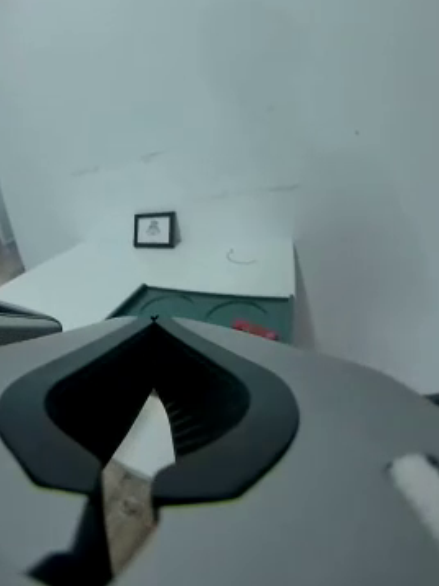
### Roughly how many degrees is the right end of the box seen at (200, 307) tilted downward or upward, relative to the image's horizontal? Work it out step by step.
Ends: right (293, 315); left (113, 294)
Result: Downward by 7°

